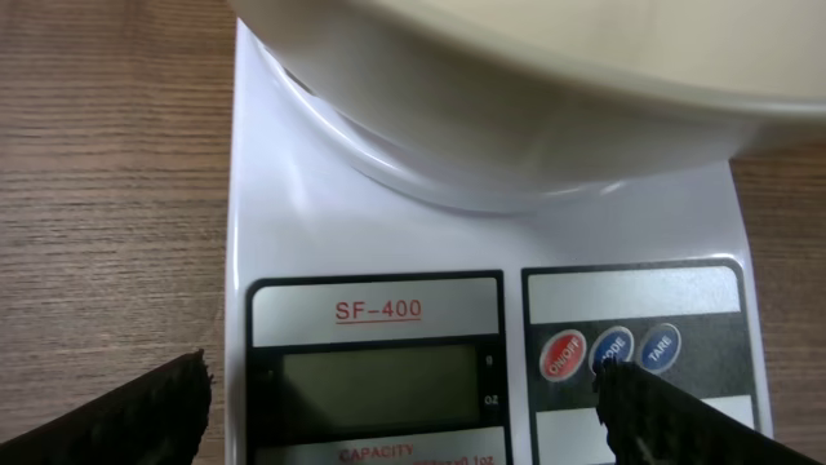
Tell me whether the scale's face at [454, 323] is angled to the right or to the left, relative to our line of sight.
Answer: To the right.
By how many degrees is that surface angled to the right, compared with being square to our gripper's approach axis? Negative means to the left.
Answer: 7
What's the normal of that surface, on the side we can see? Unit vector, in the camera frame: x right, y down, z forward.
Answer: (0.11, -0.14, -0.98)
